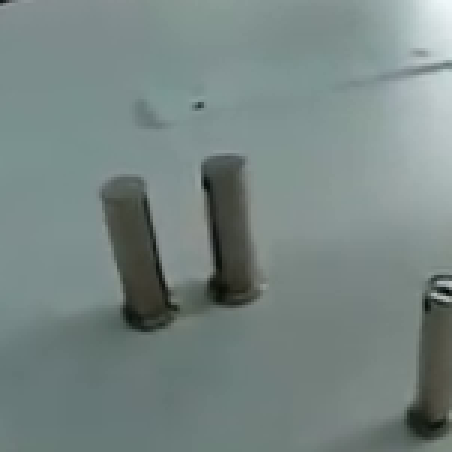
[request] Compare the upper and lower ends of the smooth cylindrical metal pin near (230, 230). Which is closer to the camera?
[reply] Upper
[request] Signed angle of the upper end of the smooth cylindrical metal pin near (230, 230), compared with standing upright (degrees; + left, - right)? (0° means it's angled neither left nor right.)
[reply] 0
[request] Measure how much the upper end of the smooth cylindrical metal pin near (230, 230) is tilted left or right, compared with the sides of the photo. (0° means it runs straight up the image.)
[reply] 7 degrees left
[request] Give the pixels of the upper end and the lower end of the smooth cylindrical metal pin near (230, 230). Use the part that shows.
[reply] (221, 155) and (240, 304)
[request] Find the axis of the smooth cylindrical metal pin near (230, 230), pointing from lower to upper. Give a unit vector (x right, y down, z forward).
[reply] x=-0.11, y=-0.84, z=-0.54
